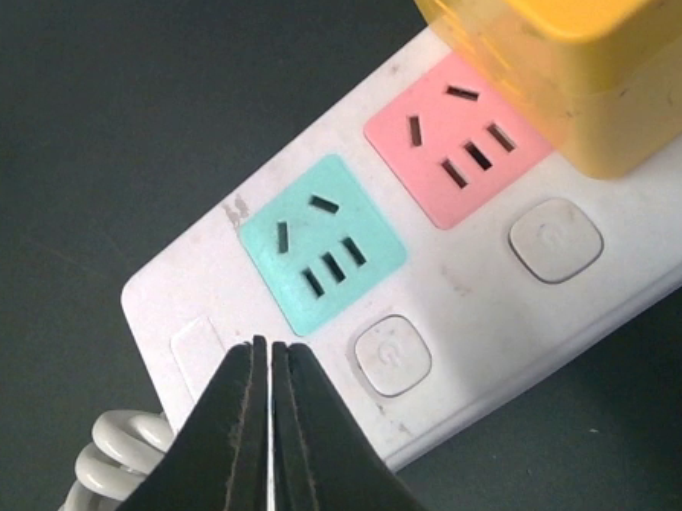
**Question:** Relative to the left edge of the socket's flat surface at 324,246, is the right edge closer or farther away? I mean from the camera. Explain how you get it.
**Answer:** Normal (right, down, forward): [-0.36, -0.16, -0.92]
Result: Closer.

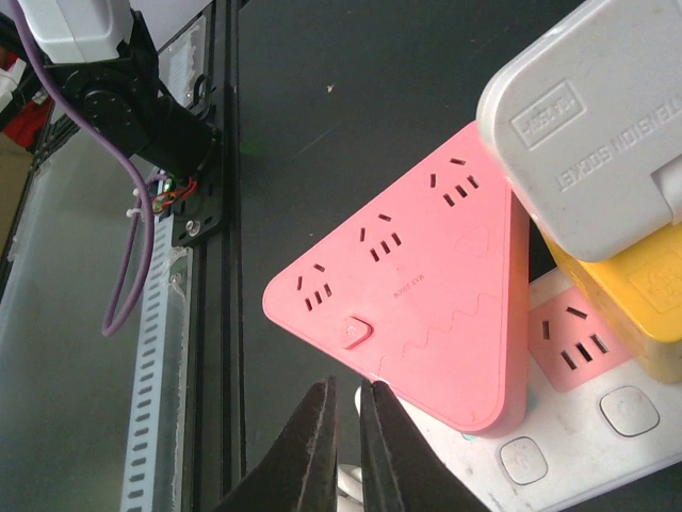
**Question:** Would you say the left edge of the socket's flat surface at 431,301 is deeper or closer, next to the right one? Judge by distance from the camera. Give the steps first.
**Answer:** Normal (right, down, forward): [-0.55, -0.36, -0.75]
Result: Deeper.

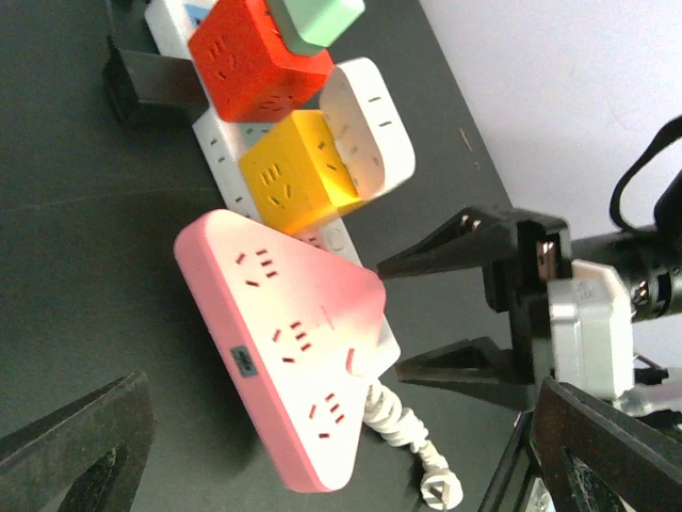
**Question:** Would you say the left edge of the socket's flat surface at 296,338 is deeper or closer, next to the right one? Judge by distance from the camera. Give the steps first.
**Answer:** Normal (right, down, forward): [0.71, -0.33, -0.62]
Result: Closer.

